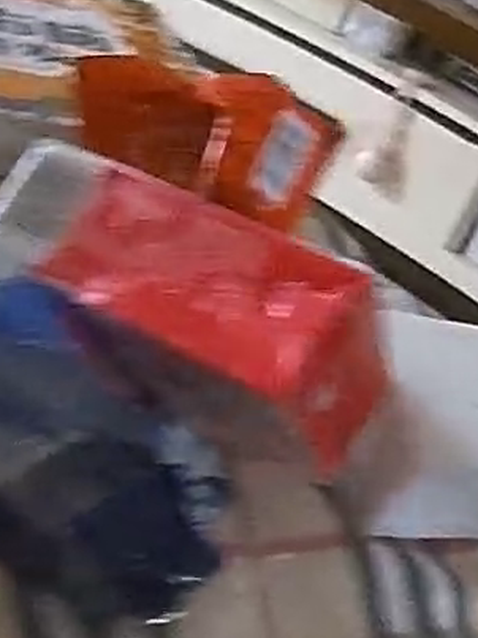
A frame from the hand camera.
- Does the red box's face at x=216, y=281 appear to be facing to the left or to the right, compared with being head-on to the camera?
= left
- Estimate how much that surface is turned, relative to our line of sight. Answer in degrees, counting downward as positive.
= -33
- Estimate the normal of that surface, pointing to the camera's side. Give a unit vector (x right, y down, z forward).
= (-0.20, -0.50, -0.84)
